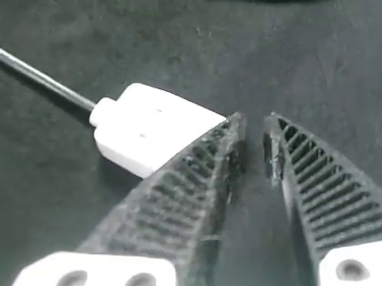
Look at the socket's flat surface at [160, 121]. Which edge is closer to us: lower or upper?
Lower
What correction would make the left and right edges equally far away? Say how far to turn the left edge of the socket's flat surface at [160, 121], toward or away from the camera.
Turn it 1 deg away from the camera
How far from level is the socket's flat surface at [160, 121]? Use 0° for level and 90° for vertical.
6 deg
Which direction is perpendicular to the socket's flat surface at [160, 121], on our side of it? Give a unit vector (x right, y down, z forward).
x=0.07, y=-0.48, z=-0.87
